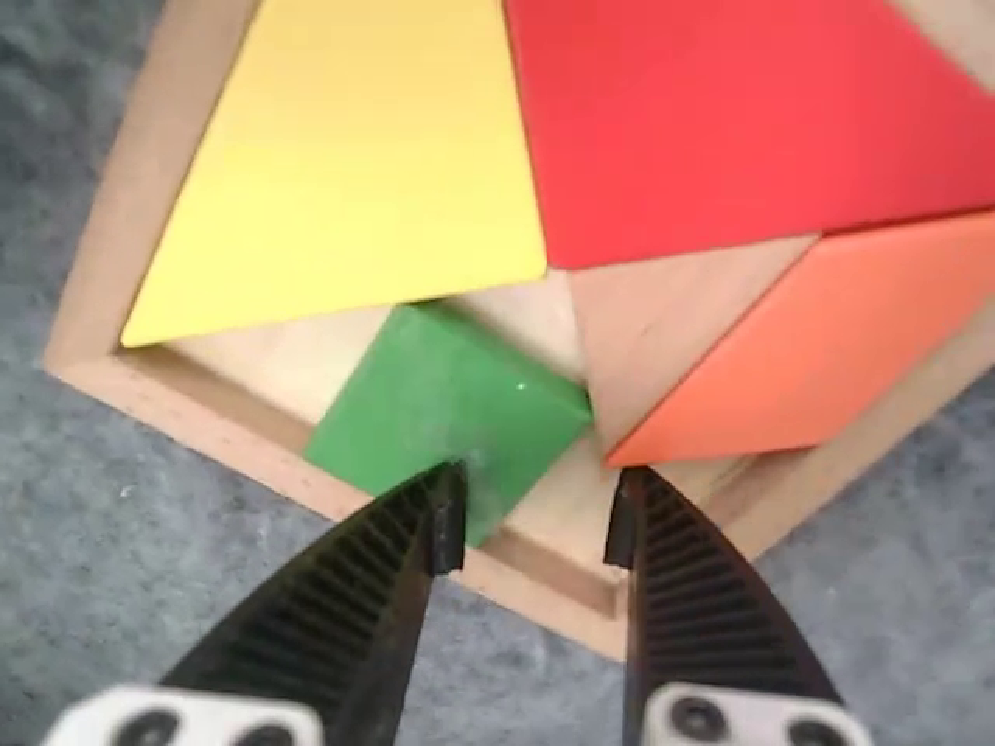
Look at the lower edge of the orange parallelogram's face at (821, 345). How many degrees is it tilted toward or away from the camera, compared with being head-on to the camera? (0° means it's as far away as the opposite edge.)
away by 29°
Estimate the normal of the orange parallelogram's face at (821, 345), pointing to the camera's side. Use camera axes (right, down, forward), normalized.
[-0.08, 0.50, -0.86]
